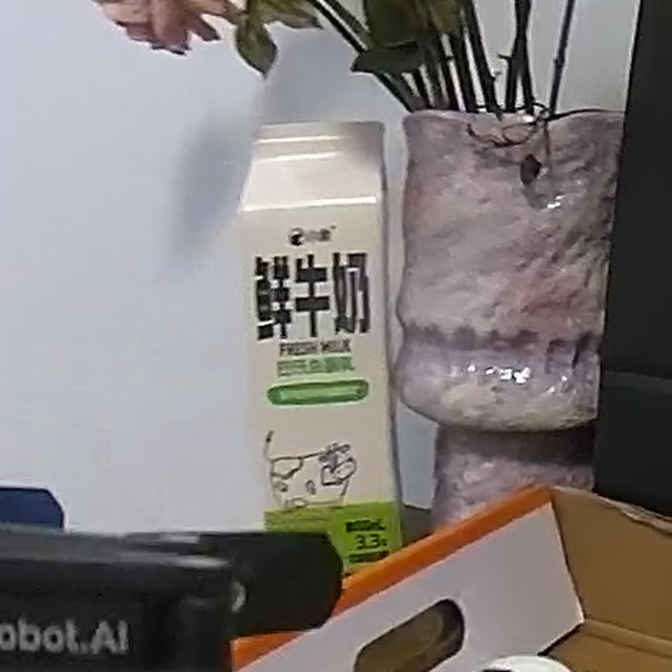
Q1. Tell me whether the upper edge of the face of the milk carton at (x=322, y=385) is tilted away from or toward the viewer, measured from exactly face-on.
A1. toward

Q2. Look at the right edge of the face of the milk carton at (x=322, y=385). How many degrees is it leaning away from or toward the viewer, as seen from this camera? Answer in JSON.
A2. {"direction": "toward", "degrees": 6}

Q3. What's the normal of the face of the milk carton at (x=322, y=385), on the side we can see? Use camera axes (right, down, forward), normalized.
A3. [-0.09, 0.18, -0.98]

